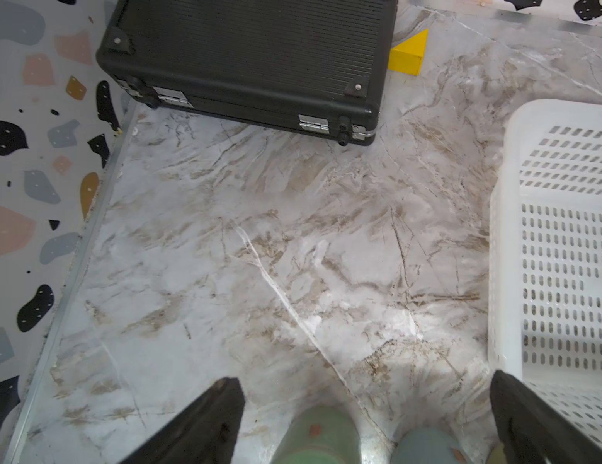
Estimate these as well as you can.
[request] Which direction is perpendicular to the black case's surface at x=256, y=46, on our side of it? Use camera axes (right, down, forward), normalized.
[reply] x=-0.20, y=-0.22, z=-0.95
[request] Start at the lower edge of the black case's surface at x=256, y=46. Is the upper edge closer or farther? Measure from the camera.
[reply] Farther.
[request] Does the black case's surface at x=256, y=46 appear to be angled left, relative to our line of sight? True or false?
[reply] True.
